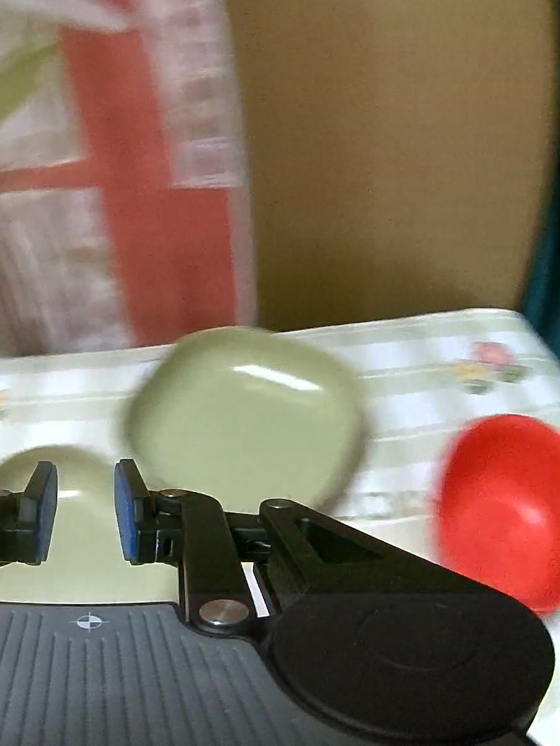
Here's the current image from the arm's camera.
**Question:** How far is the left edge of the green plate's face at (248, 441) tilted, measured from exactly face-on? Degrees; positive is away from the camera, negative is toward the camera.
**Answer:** -1

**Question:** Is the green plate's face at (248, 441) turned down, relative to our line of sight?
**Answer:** No

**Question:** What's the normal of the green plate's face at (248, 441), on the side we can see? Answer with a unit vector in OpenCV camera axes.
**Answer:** (0.05, -0.68, -0.73)

